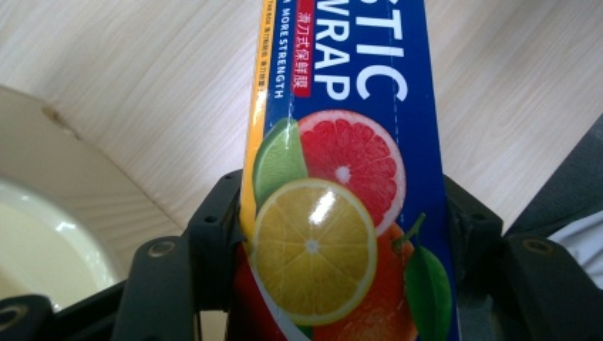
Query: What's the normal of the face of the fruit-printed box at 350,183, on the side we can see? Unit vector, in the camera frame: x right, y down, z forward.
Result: x=0.05, y=-0.29, z=-0.96
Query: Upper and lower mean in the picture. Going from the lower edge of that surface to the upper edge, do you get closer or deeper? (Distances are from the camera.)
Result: deeper
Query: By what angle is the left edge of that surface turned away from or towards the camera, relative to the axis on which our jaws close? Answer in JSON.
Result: {"direction": "towards", "degrees": 3}
